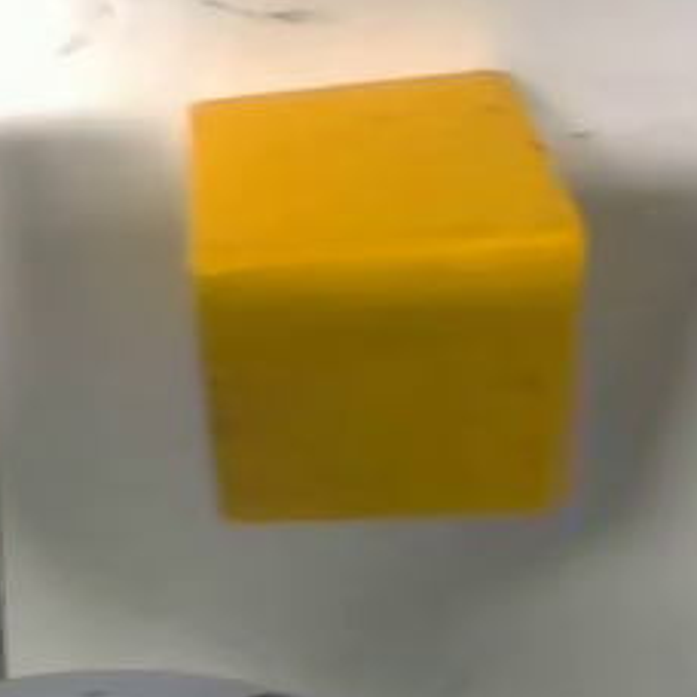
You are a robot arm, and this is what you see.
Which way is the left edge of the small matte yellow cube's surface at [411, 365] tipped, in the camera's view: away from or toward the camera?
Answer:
toward the camera
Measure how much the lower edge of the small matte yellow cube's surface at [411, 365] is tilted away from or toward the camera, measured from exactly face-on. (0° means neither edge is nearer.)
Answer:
33 degrees away from the camera
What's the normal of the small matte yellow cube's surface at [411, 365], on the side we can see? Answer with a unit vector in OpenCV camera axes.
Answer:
(0.12, 0.52, -0.85)
